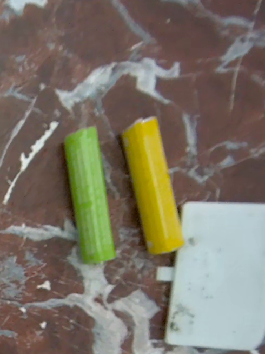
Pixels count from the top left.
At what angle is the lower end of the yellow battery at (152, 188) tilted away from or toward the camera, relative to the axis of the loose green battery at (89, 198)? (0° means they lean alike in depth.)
3° away
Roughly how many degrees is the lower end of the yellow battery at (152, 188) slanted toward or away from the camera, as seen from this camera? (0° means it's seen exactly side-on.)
0°
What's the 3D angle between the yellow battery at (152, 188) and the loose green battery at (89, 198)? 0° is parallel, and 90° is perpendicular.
6°
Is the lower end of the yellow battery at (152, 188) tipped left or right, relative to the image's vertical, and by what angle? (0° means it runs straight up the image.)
13° right
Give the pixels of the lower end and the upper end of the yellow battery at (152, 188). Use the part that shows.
(167, 253) and (136, 121)
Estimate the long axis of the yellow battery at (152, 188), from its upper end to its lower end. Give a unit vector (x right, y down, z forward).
[0.29, 0.96, -0.03]
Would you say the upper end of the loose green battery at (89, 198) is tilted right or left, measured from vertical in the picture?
left
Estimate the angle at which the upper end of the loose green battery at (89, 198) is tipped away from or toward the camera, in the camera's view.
4° away
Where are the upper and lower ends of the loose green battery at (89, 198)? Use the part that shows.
(78, 129) and (98, 263)
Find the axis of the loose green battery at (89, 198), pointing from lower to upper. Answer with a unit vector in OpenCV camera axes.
[-0.21, -0.97, 0.09]
